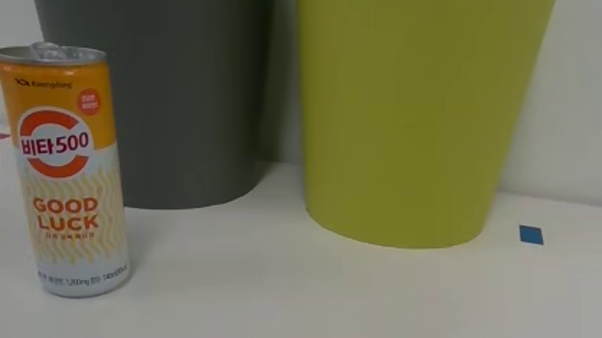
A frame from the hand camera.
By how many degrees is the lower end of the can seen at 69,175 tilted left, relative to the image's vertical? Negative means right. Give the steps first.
Ends: lower 87,296; upper 49,42
Result: -9
